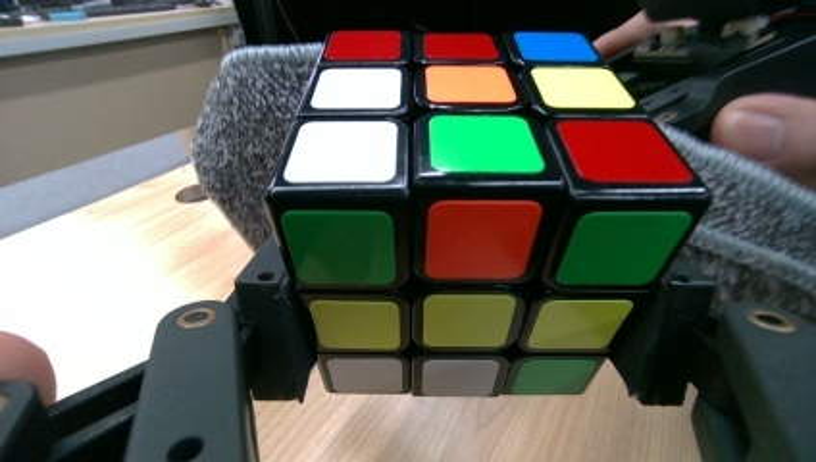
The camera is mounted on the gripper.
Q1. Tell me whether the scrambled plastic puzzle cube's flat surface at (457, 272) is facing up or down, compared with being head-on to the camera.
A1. Down.

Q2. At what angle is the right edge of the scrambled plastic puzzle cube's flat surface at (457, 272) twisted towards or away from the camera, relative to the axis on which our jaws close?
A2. 1 degree towards the camera.

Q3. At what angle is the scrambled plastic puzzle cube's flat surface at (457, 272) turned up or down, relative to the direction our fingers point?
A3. 26 degrees down.

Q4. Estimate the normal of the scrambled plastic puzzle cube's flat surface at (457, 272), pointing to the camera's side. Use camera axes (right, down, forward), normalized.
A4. x=-0.02, y=0.69, z=-0.72

